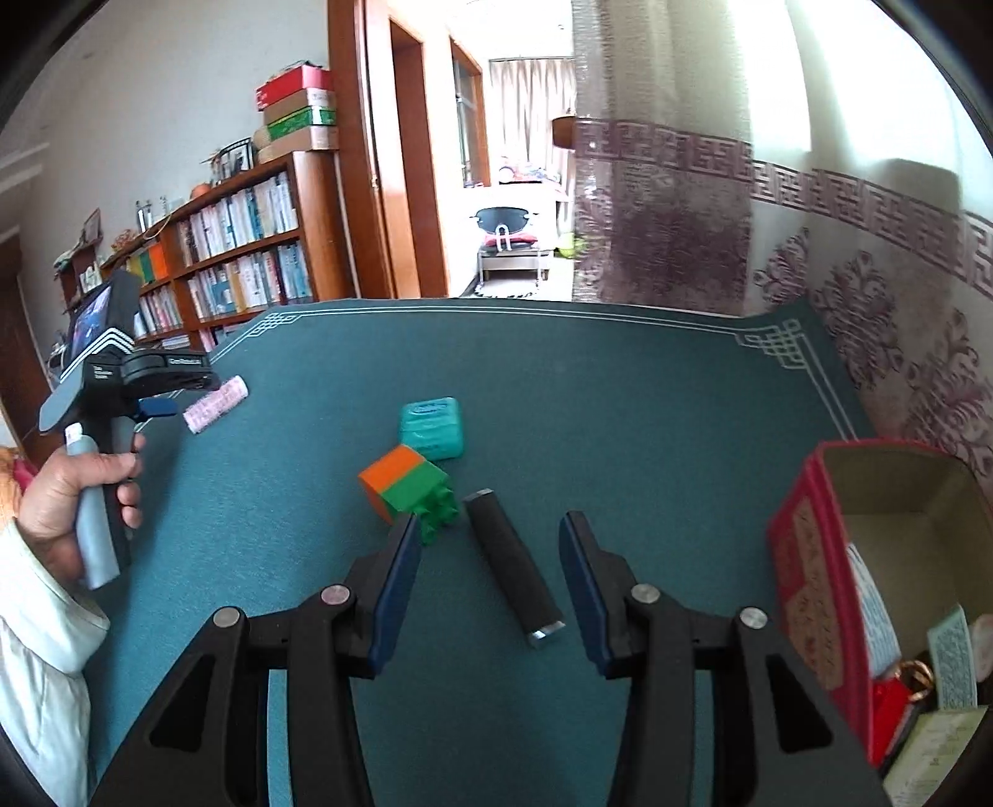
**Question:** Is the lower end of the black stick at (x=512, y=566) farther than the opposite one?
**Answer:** no

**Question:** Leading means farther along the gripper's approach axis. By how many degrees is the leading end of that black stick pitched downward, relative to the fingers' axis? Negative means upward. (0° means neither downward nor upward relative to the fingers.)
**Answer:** -22

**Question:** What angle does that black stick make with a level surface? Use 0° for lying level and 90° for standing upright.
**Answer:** 1°

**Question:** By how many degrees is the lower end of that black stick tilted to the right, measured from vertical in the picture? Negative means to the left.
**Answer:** 27

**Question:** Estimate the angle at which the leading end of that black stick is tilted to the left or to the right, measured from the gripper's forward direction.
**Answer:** 22° left

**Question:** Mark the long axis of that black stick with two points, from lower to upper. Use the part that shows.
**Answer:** (x=549, y=639) and (x=476, y=492)

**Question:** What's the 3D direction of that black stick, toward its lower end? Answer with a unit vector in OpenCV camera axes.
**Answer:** [0.36, 0.52, -0.77]

